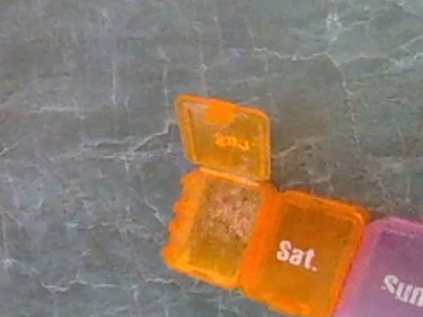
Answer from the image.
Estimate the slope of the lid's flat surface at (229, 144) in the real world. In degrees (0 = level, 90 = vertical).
53°
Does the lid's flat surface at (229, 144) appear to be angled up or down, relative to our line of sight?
down
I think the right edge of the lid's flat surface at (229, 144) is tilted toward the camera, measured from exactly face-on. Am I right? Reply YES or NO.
YES
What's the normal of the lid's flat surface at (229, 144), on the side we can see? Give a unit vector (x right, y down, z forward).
[-0.36, 0.80, -0.47]
